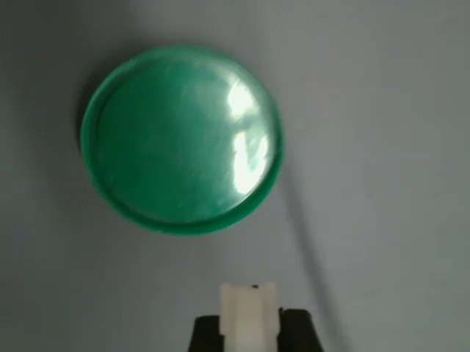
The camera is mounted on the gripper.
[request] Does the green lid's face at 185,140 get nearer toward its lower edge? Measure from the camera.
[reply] No.
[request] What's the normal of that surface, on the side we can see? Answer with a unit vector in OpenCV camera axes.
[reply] [0.08, 0.35, -0.93]
